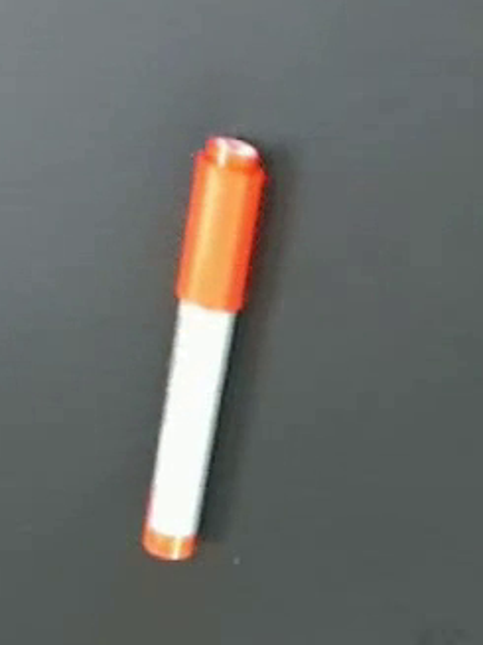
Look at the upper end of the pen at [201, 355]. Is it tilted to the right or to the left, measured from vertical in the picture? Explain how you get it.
Ends: upper [238, 138]; lower [166, 561]
Result: To the right
